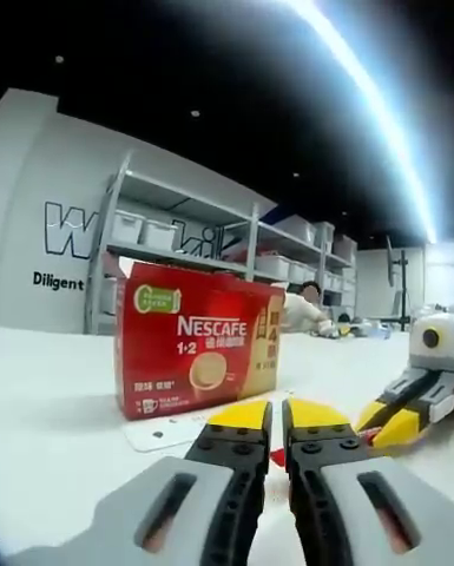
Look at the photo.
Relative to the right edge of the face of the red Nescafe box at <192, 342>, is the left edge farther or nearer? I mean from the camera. Nearer.
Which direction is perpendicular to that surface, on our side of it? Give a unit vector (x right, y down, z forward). x=0.61, y=0.01, z=-0.79
